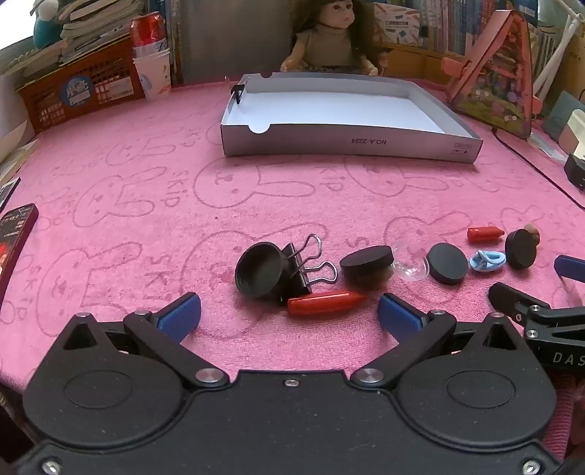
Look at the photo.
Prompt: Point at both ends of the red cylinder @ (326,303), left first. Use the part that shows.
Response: (287,308) and (366,297)

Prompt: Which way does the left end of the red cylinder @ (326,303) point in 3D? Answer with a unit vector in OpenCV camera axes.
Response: [-0.99, 0.09, -0.15]

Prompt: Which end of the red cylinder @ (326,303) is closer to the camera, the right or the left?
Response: Left.

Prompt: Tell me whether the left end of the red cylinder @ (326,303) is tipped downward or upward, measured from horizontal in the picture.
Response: Down.

